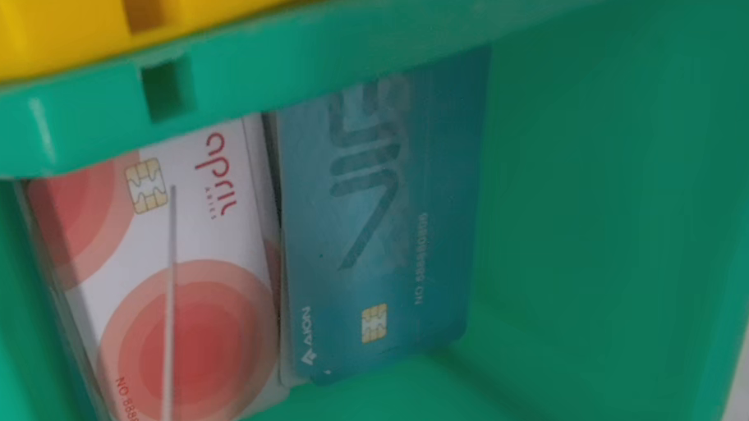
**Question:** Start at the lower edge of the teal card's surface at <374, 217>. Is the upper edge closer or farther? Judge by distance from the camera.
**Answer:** closer

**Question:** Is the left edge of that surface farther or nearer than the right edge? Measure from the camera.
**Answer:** nearer

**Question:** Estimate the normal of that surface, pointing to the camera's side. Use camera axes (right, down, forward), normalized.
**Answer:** (0.58, 0.29, -0.76)

